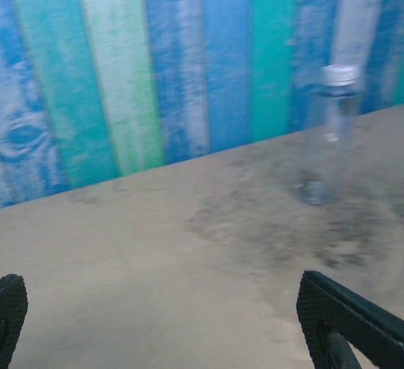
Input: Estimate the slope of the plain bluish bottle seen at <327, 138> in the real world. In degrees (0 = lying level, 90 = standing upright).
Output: 88 deg.
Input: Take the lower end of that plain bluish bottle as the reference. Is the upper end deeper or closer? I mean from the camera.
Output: Closer.
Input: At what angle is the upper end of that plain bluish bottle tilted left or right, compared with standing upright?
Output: Left by 1 deg.
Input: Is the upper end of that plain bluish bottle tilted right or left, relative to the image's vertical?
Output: Right.
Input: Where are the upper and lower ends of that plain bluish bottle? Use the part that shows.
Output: <339, 64> and <316, 205>
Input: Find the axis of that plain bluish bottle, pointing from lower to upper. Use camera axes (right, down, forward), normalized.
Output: (-0.05, -0.87, -0.49)
